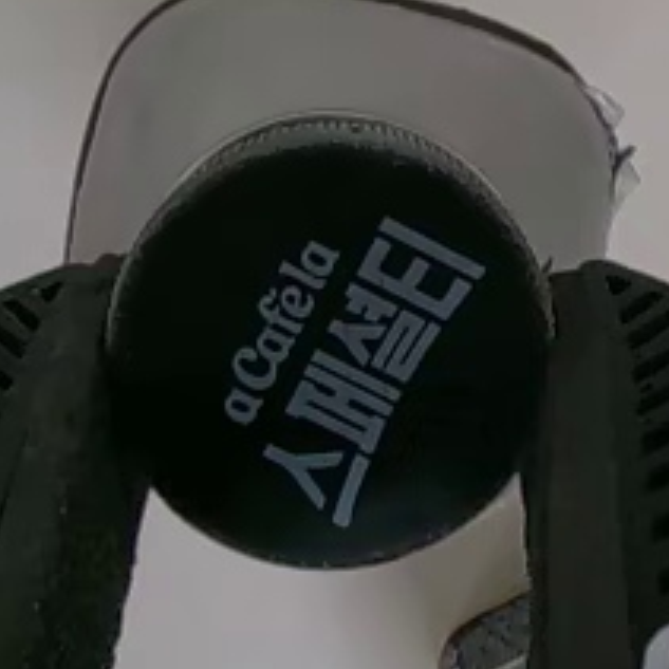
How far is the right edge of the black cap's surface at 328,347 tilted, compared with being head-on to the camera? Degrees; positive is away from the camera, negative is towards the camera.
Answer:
-4
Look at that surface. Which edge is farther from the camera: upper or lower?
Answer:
Lower
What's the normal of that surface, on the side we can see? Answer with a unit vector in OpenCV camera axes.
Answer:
x=-0.05, y=0.36, z=-0.93
